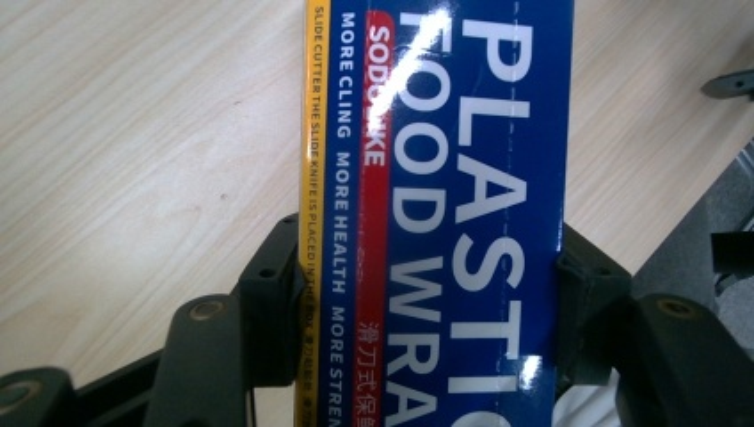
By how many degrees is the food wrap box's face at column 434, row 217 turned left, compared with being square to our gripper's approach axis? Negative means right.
-4
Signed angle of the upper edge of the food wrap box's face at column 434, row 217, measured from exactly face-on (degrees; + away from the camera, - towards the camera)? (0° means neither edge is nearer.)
-3
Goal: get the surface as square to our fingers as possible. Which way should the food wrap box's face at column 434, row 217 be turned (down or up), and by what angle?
Turn it 15 deg down.
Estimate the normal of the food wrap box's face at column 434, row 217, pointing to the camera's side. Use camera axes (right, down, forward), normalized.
(0.07, 0.04, -1.00)
